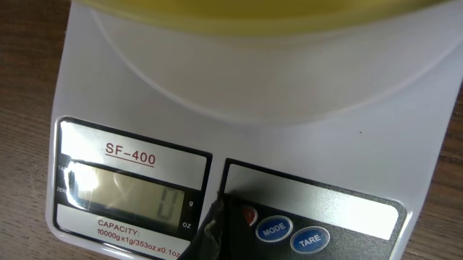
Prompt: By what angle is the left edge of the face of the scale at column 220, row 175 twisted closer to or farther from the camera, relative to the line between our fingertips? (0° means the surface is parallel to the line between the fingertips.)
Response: 8 deg farther from the camera

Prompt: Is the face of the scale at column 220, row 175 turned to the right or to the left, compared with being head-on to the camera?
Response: to the left

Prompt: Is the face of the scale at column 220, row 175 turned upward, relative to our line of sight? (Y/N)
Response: N

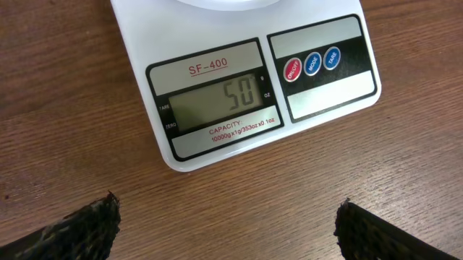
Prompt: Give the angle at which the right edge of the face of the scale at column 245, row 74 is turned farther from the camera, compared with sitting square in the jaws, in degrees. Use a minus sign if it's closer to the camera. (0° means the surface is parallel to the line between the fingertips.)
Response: 12

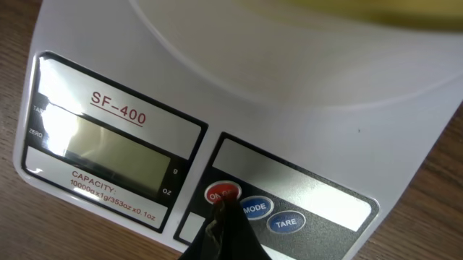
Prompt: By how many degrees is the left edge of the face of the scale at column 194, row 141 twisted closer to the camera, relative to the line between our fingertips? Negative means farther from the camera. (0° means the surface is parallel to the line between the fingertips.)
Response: -5

